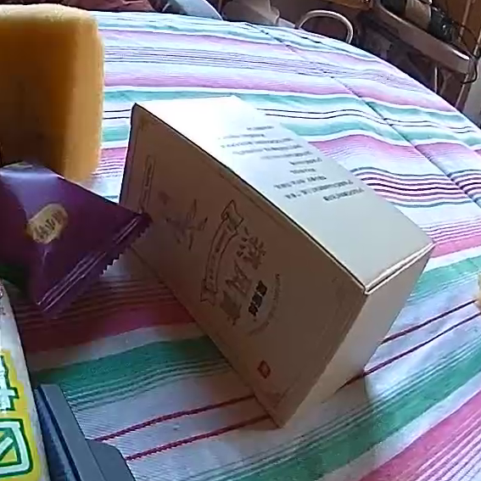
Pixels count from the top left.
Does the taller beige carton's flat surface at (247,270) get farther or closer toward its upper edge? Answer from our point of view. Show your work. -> Normal (right, down, forward): x=-0.68, y=0.15, z=-0.72
Result: closer
